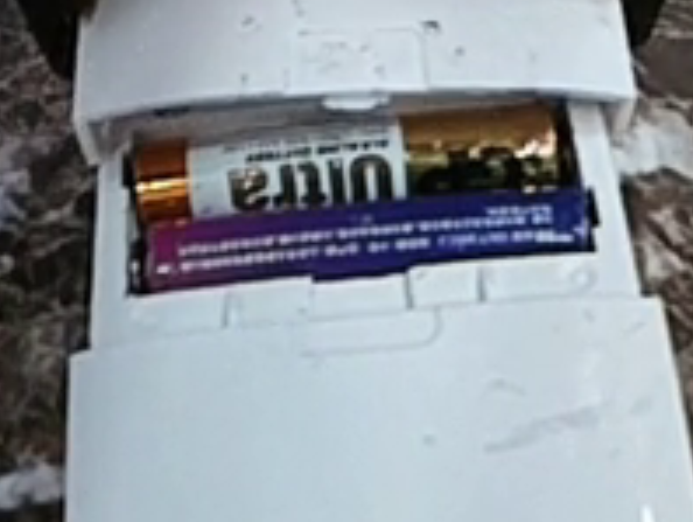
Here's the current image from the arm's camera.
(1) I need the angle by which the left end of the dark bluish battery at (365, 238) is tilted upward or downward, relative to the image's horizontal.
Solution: 6 degrees downward
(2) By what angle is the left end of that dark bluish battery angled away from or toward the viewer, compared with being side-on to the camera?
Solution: 1 degree toward the viewer
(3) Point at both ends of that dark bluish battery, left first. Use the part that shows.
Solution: (139, 266) and (592, 219)
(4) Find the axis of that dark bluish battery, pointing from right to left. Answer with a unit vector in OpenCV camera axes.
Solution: x=-0.99, y=0.10, z=0.00
